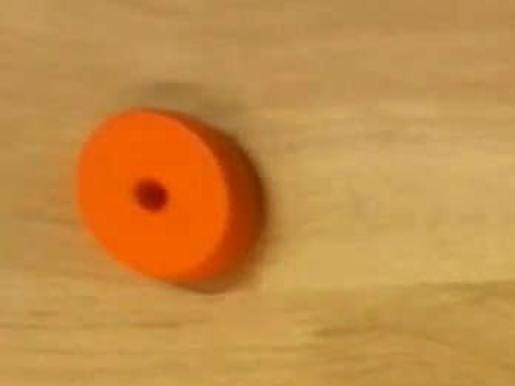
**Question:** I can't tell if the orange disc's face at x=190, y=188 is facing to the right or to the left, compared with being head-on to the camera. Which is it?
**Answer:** to the left

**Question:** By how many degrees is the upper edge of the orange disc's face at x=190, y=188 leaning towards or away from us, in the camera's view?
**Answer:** away from us by 1 degree

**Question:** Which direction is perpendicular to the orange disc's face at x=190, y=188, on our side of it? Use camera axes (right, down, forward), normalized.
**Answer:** x=-0.55, y=-0.02, z=-0.83

